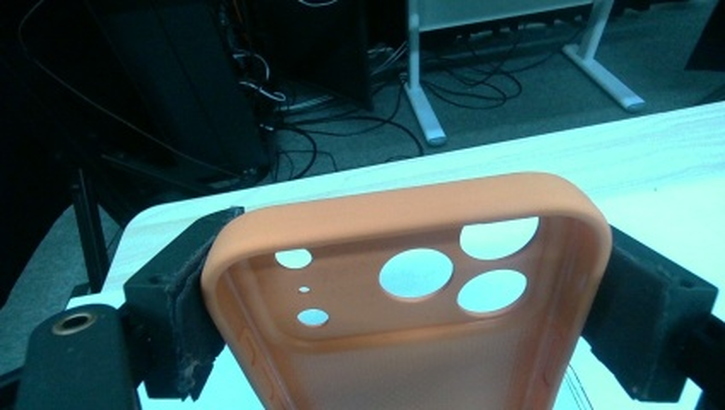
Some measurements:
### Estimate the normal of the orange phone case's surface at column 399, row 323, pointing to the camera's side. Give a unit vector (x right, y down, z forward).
(0.03, 0.51, -0.86)

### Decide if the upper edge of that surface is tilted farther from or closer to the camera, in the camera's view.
closer

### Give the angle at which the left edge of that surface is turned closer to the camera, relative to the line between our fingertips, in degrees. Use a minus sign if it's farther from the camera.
2

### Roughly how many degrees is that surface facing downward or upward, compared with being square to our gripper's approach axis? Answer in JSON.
{"direction": "down", "degrees": 14}

